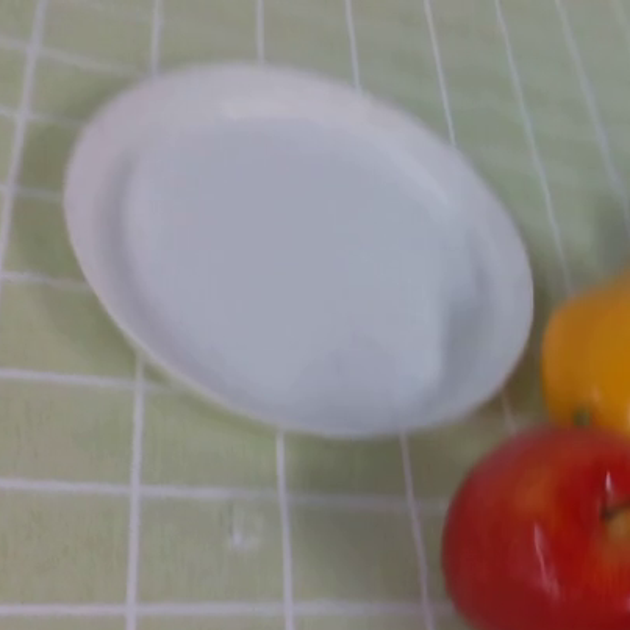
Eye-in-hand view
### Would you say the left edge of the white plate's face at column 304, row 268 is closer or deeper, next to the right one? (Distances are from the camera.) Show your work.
Normal (right, down, forward): x=0.29, y=-0.58, z=-0.76
Result: closer

